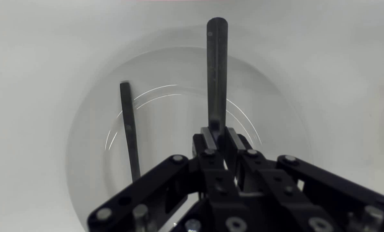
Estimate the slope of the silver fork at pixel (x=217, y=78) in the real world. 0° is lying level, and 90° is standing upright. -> 4°
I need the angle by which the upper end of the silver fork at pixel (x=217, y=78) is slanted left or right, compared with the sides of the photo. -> 0°
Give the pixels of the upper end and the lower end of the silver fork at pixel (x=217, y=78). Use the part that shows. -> (x=217, y=17) and (x=216, y=134)
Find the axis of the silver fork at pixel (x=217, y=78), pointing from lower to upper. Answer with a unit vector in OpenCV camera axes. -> [-0.01, -0.99, -0.10]
